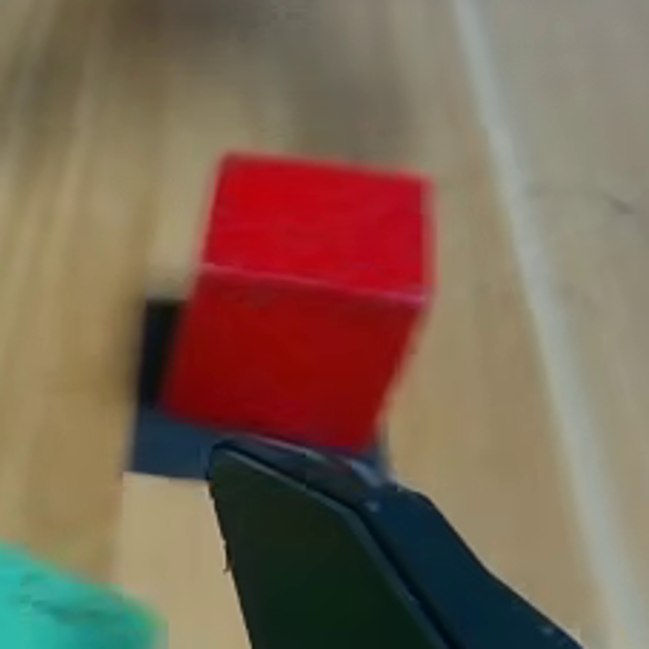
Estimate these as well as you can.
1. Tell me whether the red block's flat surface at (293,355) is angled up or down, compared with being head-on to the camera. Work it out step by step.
Normal (right, down, forward): [-0.03, 0.59, -0.81]
Result: Down.
